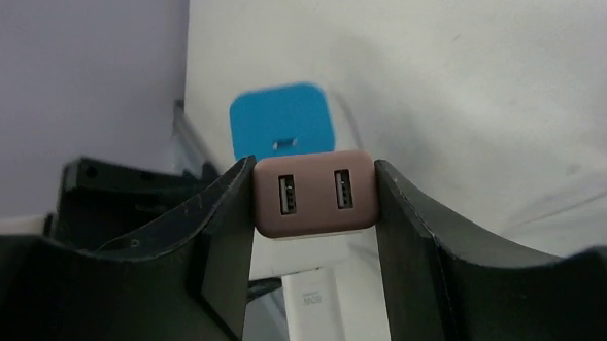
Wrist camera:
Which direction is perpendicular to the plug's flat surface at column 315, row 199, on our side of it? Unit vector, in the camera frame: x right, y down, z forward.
(-0.01, -0.12, -0.99)
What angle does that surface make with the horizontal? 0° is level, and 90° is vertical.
60°
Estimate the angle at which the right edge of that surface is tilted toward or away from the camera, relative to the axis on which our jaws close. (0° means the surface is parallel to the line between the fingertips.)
2° away
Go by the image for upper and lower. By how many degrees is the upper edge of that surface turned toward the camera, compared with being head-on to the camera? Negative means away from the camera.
-3
